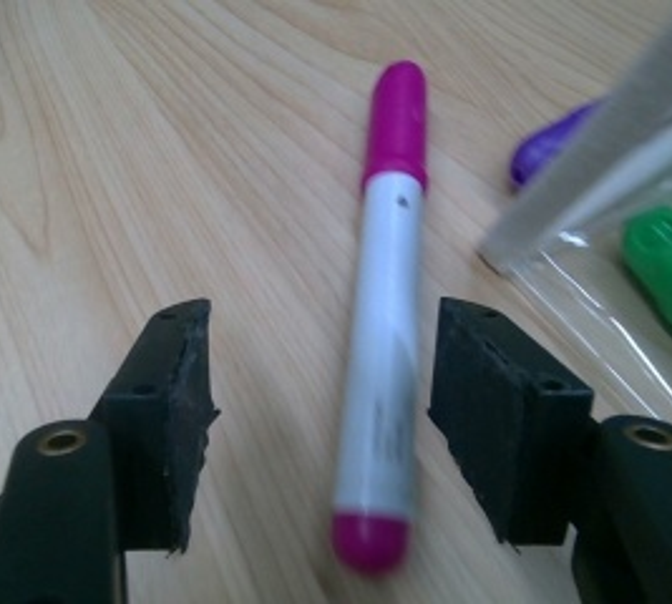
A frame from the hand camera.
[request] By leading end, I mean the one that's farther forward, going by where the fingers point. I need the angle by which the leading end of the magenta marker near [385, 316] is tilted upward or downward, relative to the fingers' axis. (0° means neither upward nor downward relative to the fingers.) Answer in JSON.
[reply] {"direction": "up", "degrees": 45}
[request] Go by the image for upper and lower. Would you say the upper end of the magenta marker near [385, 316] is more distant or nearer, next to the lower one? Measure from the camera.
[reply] More distant.
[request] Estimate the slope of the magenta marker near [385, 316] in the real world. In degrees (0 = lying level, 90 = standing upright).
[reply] 2 degrees.
